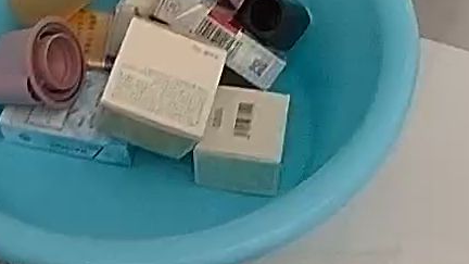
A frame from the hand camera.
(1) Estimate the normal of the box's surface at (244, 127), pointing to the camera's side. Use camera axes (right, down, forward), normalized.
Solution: (0.03, -0.56, -0.82)
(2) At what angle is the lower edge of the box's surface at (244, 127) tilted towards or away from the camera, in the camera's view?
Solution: Towards by 35°
